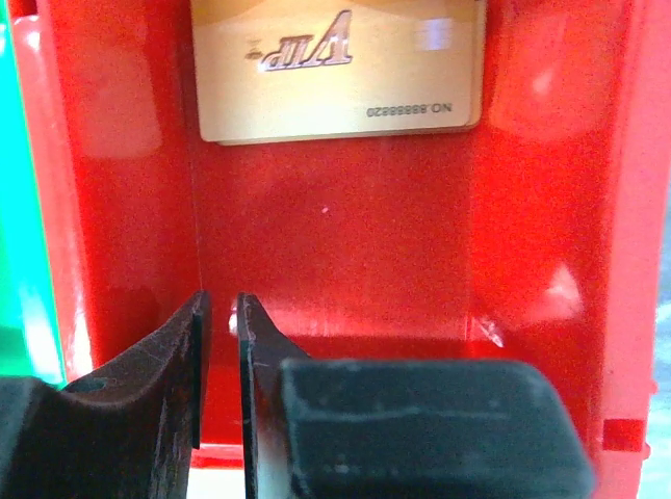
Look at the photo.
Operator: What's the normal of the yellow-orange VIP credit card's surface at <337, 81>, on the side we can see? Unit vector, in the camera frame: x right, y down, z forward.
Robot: [-0.01, 0.23, -0.97]
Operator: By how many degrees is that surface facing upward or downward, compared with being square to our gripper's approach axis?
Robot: 36 degrees upward
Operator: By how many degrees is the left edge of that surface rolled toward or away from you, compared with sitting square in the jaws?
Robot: 12 degrees away from me
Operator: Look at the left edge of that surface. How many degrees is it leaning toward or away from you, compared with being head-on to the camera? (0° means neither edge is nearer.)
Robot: 1 degree away from me
